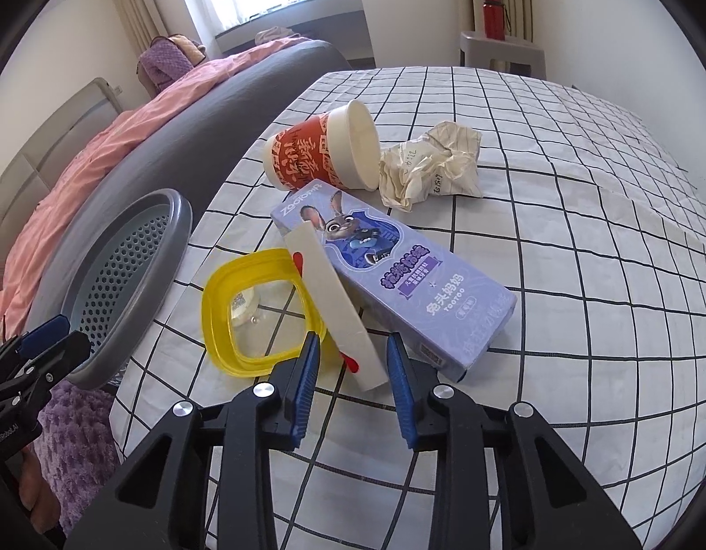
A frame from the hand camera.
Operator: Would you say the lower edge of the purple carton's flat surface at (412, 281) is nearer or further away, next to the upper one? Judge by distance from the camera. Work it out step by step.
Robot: Normal (right, down, forward): x=-0.20, y=-0.53, z=-0.82
Result: Nearer
